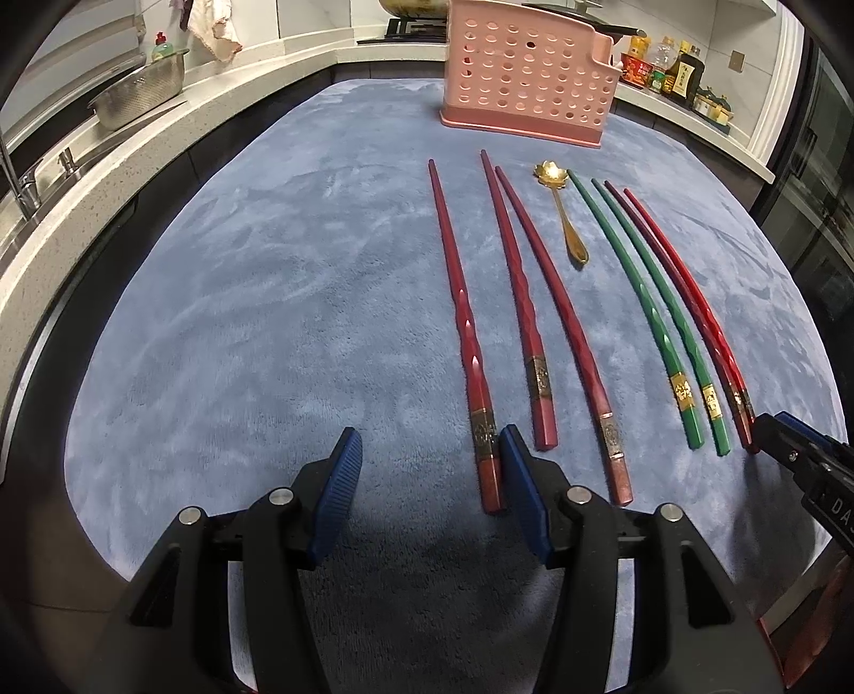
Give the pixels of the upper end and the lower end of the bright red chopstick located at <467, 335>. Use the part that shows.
<430, 159> and <495, 513>
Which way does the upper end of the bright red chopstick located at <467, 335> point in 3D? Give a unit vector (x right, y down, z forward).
x=-0.09, y=-0.85, z=0.51
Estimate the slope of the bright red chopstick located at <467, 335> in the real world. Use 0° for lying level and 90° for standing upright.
0°
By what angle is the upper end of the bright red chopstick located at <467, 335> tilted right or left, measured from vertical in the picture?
Left by 10°
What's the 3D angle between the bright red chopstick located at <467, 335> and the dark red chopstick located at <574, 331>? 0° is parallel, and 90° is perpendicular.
1°
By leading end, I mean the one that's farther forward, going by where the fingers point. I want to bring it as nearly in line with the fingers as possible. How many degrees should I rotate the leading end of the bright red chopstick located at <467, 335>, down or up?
Turn it down by 44°
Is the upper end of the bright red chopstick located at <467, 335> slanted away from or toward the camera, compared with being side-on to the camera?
Away
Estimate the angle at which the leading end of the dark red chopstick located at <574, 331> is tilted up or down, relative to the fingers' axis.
Up by 43°
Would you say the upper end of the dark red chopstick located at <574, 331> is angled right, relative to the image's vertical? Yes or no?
No
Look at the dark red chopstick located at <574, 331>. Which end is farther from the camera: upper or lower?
Upper
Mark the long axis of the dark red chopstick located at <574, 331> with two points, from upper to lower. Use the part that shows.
<495, 167> and <625, 505>
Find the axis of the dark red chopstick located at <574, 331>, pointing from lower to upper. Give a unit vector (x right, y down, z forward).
x=-0.10, y=-0.85, z=0.52
